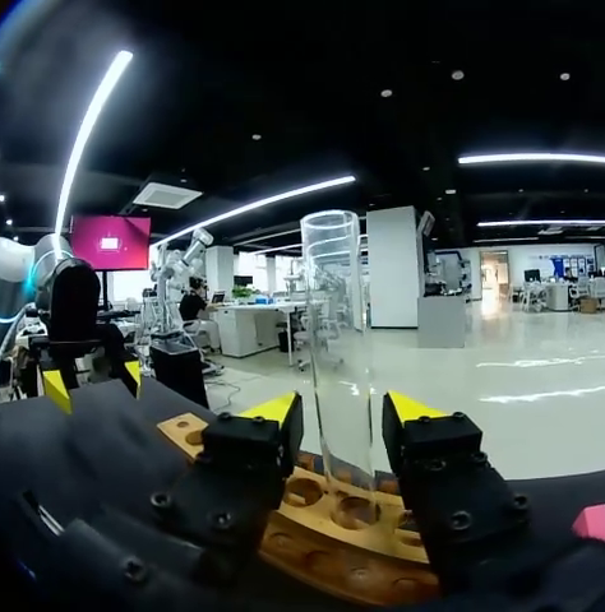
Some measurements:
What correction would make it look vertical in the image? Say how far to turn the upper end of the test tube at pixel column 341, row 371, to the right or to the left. Turn it 4 degrees to the right.
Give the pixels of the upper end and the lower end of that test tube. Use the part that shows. column 331, row 210 and column 354, row 528
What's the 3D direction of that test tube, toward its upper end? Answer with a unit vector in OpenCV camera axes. [-0.06, -1.00, 0.01]
